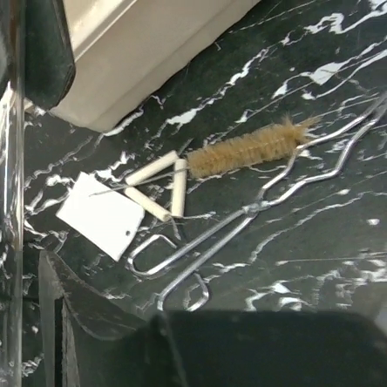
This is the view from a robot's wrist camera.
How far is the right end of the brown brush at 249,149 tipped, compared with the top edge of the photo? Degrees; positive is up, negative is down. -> 18
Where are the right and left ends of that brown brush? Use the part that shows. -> 320,126 and 189,169
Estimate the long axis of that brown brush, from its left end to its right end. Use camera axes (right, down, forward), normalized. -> [0.93, -0.28, -0.24]
